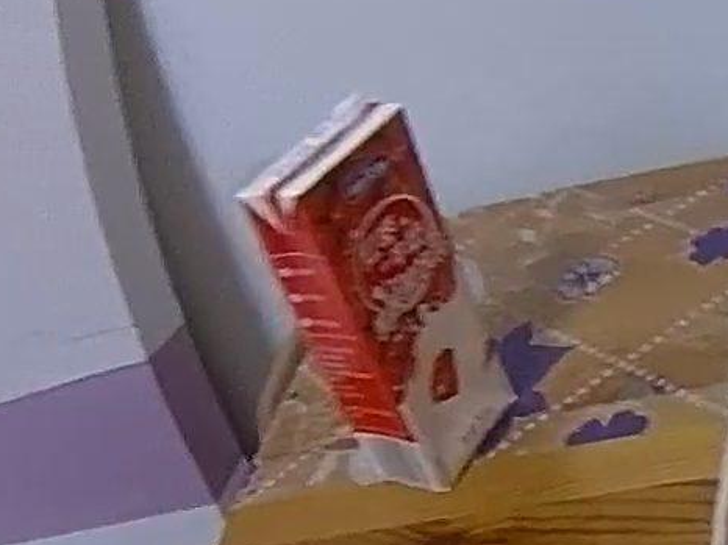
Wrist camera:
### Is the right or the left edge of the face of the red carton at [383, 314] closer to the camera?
Left

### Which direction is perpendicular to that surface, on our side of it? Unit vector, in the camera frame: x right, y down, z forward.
x=0.67, y=0.06, z=-0.74

